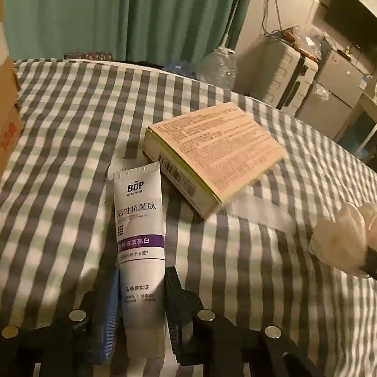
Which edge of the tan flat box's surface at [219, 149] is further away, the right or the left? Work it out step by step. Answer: Normal (right, down, forward): x=0.26, y=-0.57, z=-0.78
Result: The right edge
